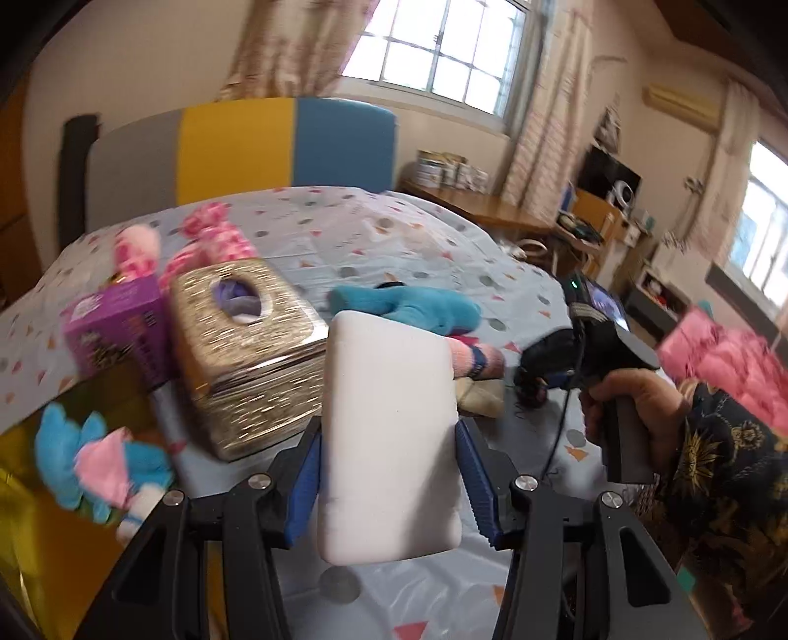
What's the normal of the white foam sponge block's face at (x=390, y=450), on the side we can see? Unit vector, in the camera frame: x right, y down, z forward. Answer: x=0.33, y=-0.45, z=-0.83
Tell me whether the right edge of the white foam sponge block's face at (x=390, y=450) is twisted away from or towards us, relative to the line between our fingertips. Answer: Away from us.
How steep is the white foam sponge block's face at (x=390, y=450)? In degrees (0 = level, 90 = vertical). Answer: 27°.
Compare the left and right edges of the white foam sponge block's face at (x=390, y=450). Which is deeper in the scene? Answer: The right edge.
